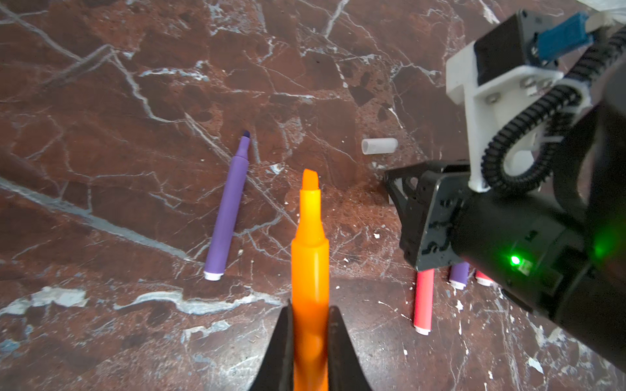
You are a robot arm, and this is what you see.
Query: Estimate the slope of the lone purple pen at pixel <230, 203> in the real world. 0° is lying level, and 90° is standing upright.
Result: 0°.
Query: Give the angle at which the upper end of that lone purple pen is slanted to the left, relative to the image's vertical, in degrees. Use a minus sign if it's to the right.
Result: -14
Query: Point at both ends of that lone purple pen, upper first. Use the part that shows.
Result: <247, 131> and <211, 280>
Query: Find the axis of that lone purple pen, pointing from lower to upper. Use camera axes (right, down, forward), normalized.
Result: x=0.18, y=-0.97, z=0.19
